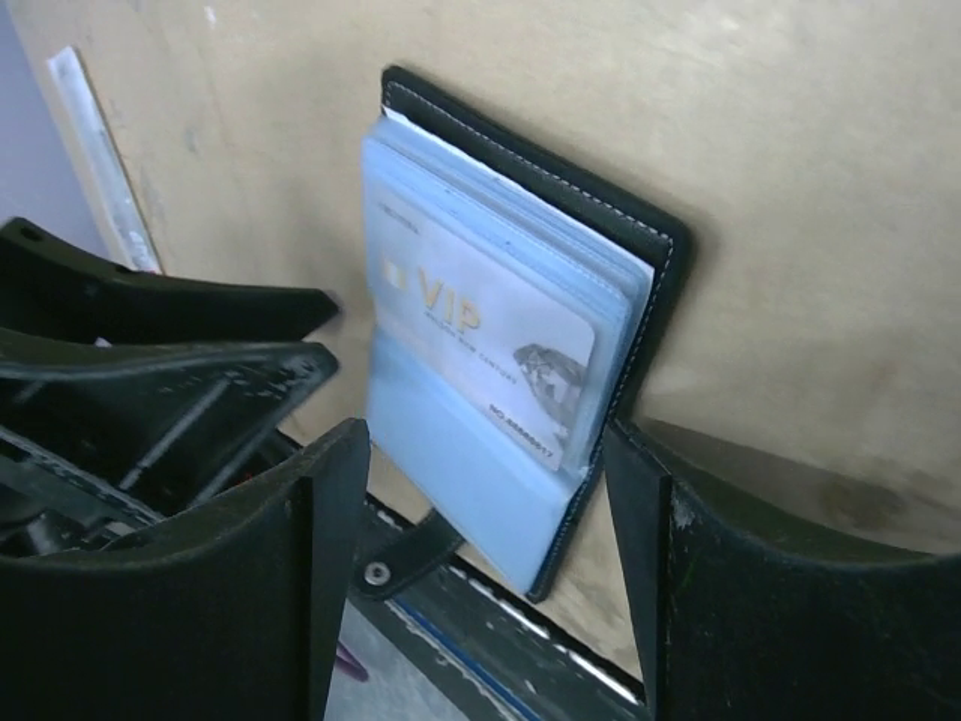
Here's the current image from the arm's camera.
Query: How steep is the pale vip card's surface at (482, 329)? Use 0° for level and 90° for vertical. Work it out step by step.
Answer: Normal (right, down, forward): (-0.73, 0.42, -0.54)
Up: (-0.72, 0.36, -0.59)
Result: 4 degrees
